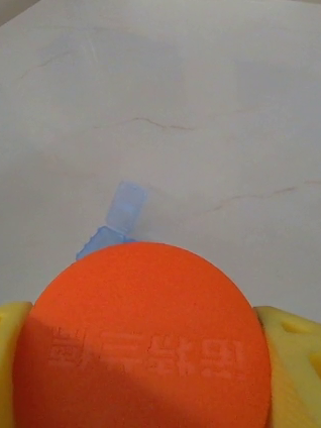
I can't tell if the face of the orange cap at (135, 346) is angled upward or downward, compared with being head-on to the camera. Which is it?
Upward.

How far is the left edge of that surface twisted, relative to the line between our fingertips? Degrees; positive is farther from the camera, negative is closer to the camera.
1

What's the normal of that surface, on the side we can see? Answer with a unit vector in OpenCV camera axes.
x=0.03, y=-0.48, z=-0.88

